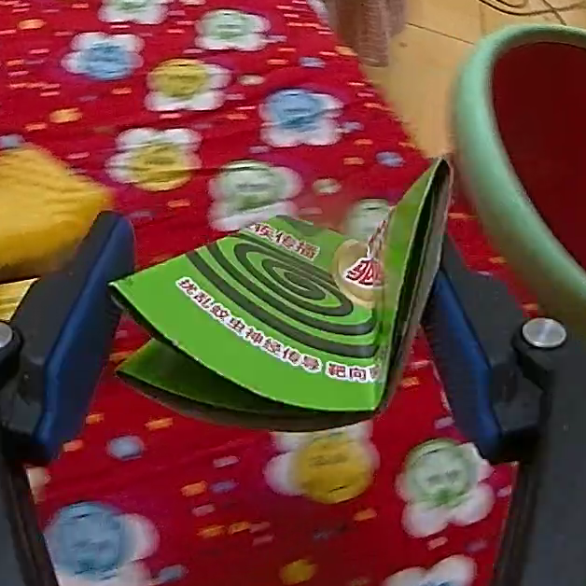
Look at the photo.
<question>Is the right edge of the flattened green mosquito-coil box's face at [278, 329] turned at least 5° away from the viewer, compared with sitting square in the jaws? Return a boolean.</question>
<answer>true</answer>
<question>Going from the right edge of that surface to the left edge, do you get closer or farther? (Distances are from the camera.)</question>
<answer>closer</answer>
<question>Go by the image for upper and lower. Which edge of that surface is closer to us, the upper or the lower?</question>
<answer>lower</answer>
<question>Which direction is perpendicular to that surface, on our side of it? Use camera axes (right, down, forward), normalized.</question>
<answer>x=0.31, y=-0.68, z=-0.67</answer>
